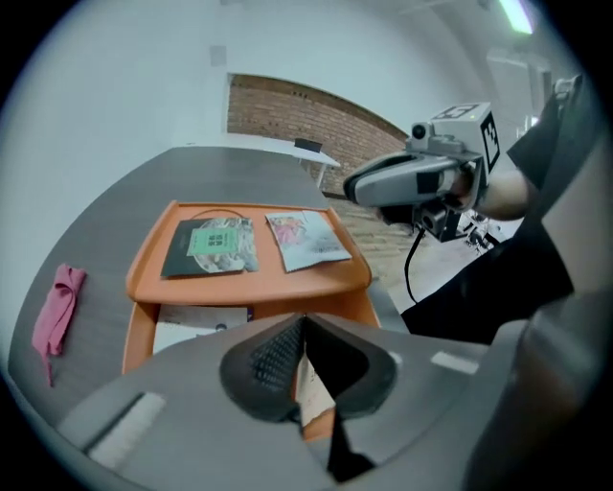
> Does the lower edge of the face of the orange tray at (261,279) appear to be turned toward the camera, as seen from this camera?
Yes
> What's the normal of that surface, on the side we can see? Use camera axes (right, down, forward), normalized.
[0.28, -0.61, -0.74]
